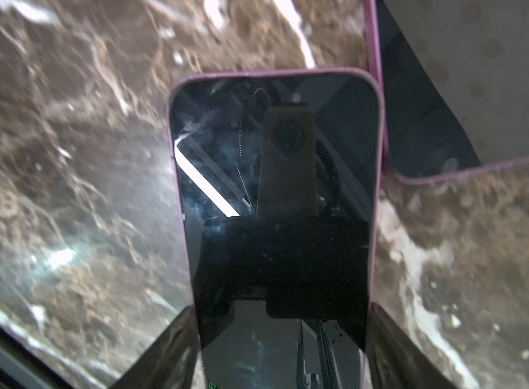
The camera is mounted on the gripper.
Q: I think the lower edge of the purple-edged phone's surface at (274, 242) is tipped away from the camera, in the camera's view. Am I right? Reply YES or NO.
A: YES
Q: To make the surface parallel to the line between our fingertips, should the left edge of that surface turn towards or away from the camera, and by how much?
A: Turn it 2 deg towards the camera
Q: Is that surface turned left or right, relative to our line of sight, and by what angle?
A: 3 deg left
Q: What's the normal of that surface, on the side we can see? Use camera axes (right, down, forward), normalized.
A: [-0.10, 0.17, -0.98]
